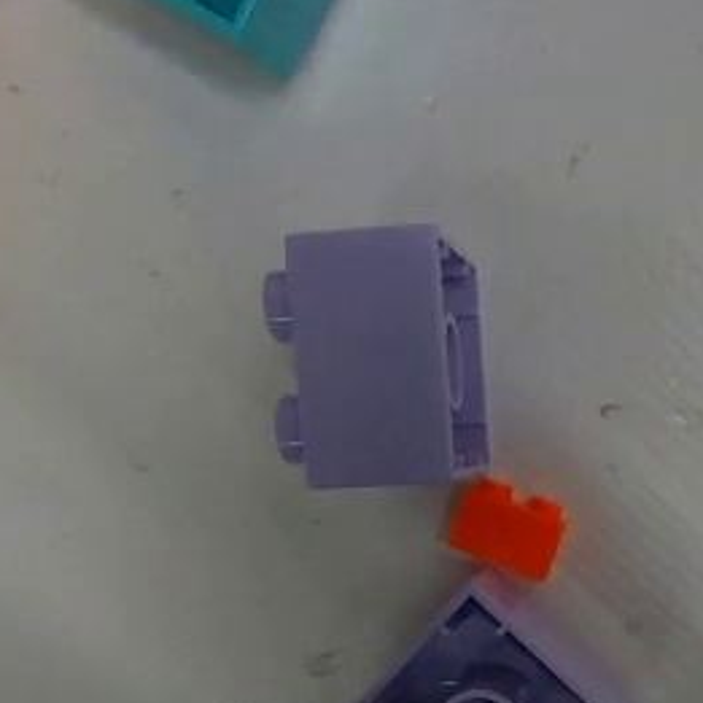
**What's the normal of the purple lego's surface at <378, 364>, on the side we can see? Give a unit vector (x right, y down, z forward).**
x=-0.29, y=-0.04, z=-0.96

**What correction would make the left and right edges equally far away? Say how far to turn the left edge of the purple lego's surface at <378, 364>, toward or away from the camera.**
Turn it toward the camera by 15°

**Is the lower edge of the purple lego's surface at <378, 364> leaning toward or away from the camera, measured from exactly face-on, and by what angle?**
Toward the camera by 2°

